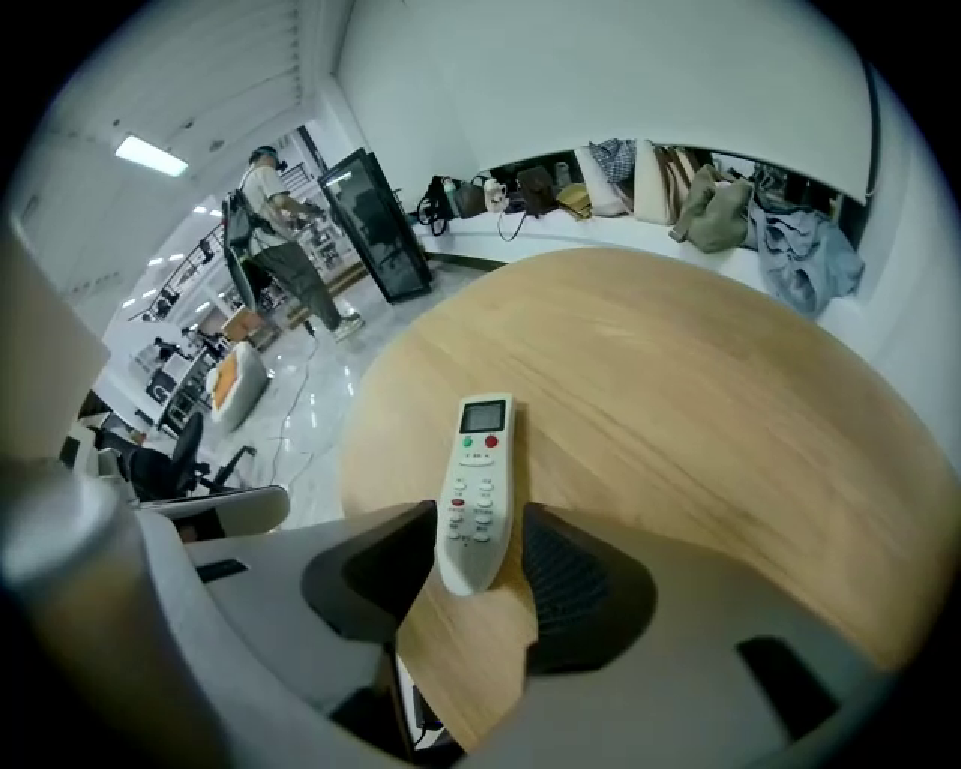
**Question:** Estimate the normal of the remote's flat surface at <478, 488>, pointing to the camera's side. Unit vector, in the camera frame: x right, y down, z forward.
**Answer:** x=-0.23, y=-0.68, z=-0.70

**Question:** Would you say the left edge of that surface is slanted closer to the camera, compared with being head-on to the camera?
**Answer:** no

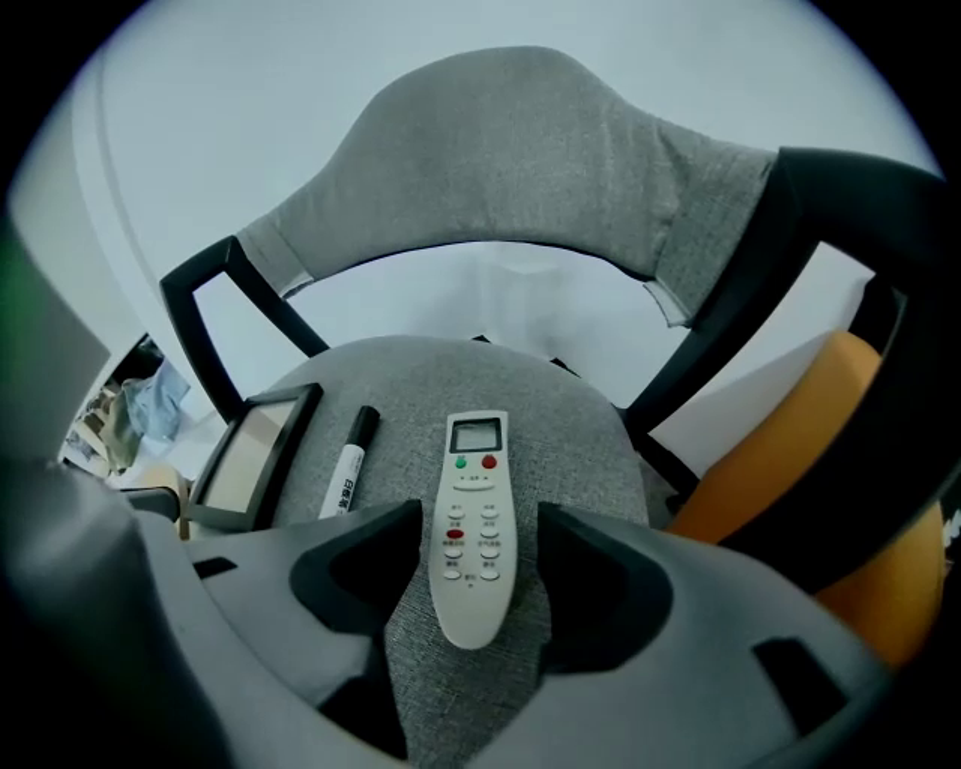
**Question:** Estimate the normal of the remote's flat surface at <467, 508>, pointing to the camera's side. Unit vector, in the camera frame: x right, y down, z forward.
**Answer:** x=-0.10, y=-0.80, z=-0.59

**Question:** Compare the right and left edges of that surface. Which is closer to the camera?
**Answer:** right

